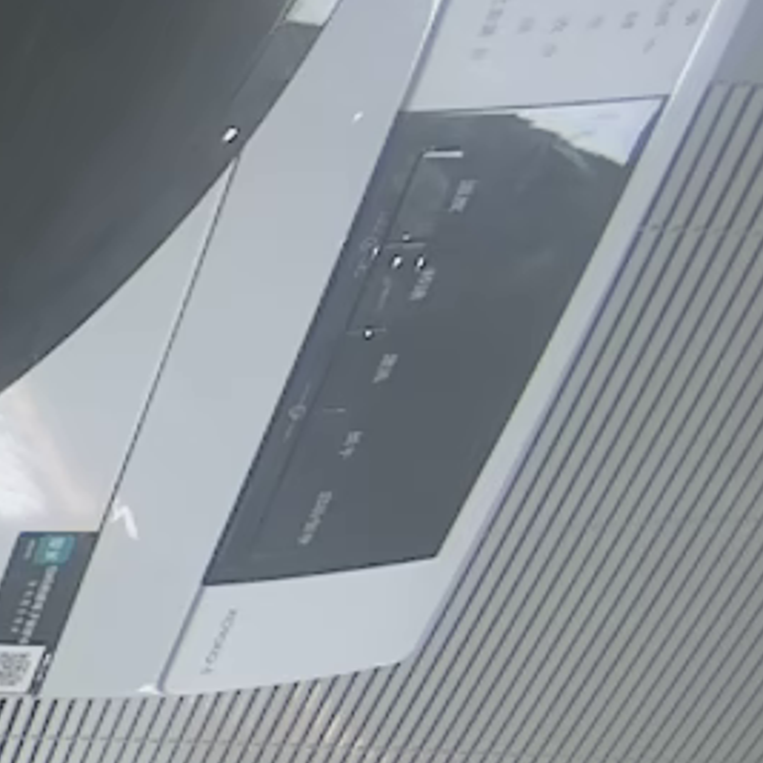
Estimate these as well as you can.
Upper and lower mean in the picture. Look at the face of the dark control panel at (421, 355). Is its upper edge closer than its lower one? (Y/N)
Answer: Y
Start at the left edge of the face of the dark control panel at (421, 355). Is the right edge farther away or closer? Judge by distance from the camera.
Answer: Farther away.
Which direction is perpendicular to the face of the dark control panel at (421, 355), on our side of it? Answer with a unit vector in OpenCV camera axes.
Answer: (0.57, 0.52, -0.64)
